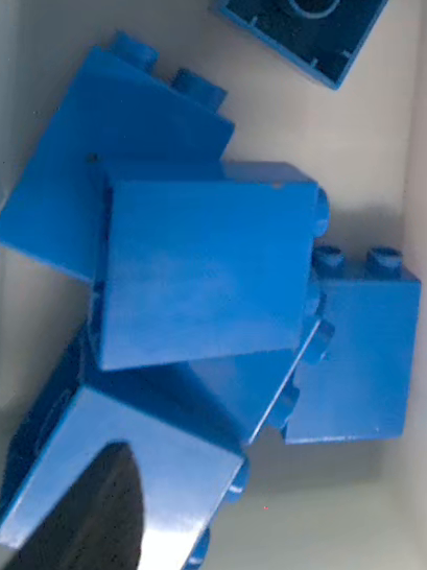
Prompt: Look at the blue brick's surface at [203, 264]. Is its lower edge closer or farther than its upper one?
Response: Farther.

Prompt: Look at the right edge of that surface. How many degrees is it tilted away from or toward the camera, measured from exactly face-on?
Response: Away by 8 degrees.

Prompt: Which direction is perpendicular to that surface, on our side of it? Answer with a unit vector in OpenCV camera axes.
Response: x=0.15, y=0.32, z=-0.93

